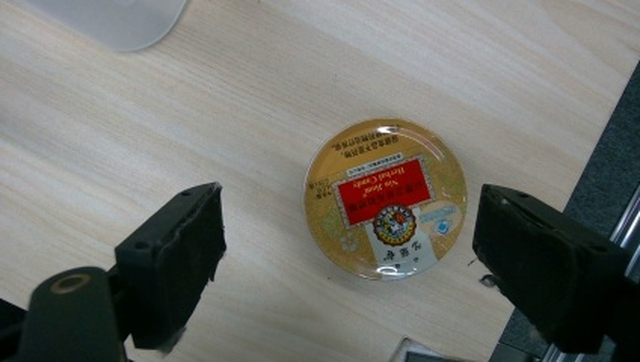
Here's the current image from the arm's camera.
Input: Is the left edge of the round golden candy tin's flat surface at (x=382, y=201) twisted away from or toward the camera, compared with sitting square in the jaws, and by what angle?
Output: Toward by 1 deg.
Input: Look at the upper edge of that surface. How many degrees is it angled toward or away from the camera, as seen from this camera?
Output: Toward by 4 deg.
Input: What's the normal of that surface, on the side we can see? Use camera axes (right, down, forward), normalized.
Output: (0.02, 0.00, -1.00)
